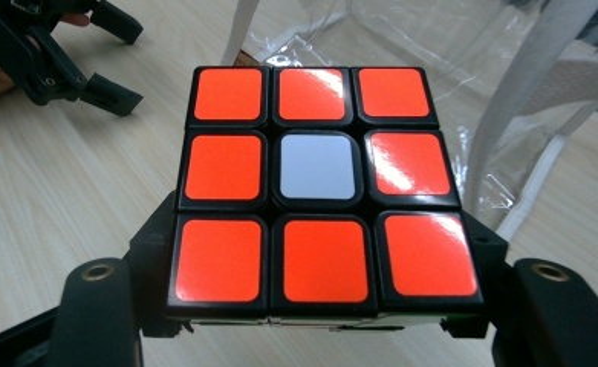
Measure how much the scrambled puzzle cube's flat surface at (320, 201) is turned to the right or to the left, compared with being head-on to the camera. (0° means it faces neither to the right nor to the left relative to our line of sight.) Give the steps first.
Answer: Normal (right, down, forward): x=0.06, y=-0.44, z=-0.89
Result: 8 degrees right.
